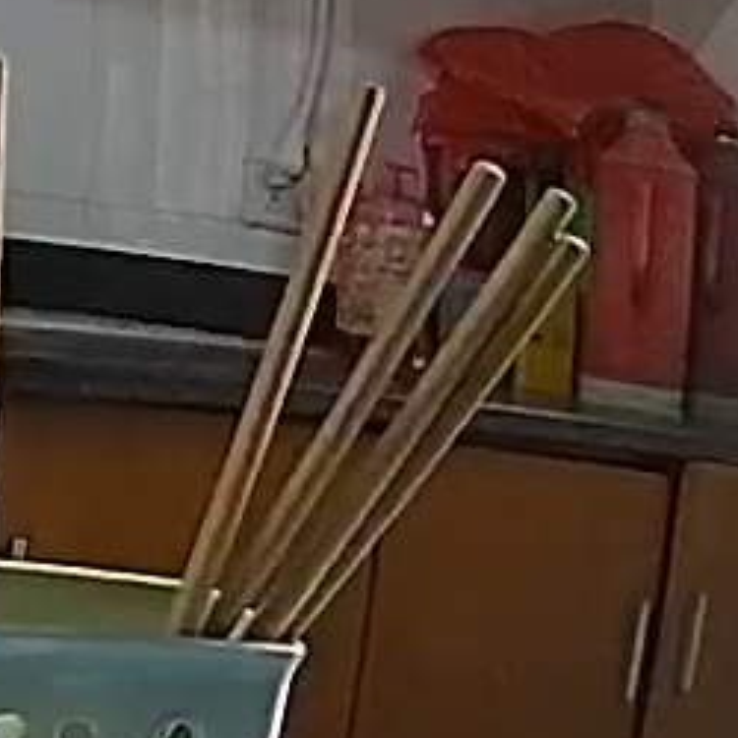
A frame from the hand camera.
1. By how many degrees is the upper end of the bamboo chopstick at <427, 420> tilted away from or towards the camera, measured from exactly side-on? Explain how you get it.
Ends: upper <581, 206>; lower <263, 630>
Axis, lower to upper (right, down, forward): (0.62, -0.79, -0.03)
Result: 2 degrees towards
